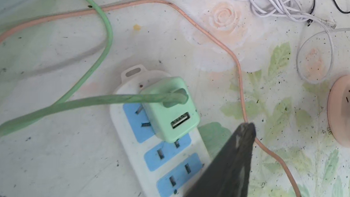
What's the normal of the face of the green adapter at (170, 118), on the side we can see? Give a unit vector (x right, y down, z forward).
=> x=0.24, y=0.10, z=-0.97
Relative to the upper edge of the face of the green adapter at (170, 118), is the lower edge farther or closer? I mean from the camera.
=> Farther.
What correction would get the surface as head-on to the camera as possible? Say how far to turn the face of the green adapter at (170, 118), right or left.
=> Turn it 13 deg left.
